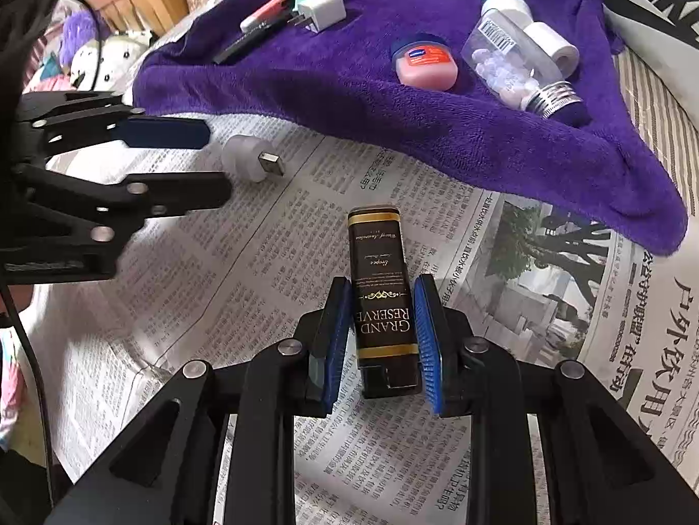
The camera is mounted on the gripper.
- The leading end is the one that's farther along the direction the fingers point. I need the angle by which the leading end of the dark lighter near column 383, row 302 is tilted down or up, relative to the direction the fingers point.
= up by 45°
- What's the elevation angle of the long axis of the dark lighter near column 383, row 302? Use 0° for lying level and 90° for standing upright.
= 0°
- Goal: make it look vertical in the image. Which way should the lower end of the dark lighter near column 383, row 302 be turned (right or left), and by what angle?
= turn it left by 5°
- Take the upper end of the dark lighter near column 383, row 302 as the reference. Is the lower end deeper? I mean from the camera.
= nope
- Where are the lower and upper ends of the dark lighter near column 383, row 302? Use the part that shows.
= column 391, row 397 and column 375, row 206
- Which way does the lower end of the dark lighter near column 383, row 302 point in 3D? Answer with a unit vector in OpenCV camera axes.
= x=0.03, y=0.94, z=-0.34
